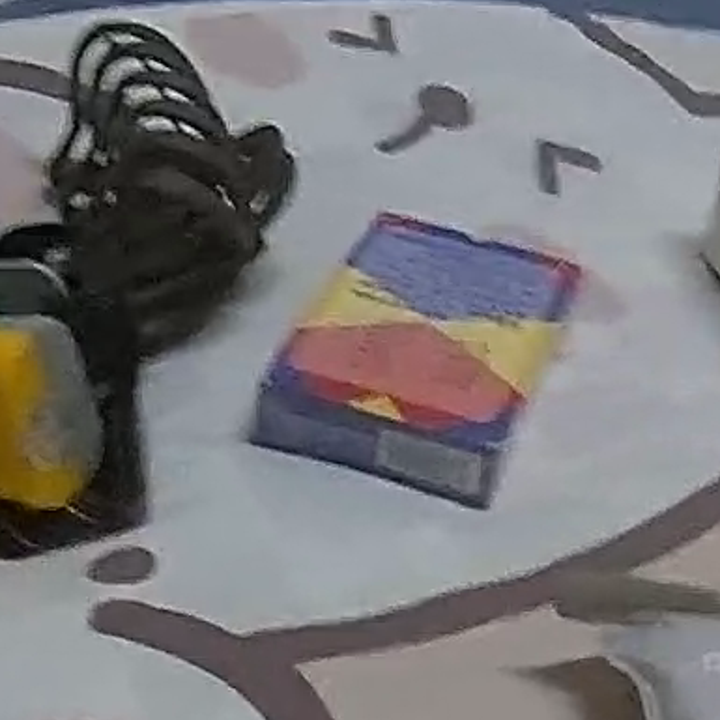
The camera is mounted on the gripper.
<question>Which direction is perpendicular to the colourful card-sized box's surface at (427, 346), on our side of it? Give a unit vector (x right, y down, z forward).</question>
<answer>x=0.09, y=-0.79, z=-0.60</answer>
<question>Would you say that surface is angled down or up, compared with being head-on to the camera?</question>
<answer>up</answer>
